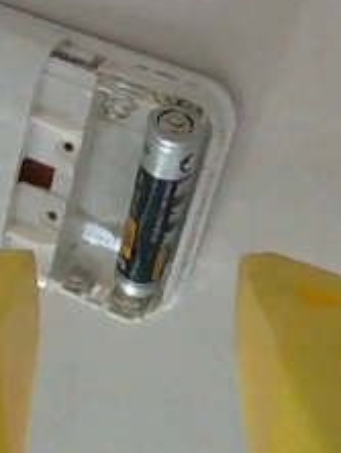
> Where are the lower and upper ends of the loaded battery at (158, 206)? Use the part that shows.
(128, 315) and (186, 102)
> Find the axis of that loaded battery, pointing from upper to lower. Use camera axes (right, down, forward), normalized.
x=-0.21, y=0.71, z=0.67
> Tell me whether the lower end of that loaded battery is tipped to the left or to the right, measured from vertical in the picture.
to the left
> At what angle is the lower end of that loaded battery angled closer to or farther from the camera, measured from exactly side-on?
farther from the camera by 42°
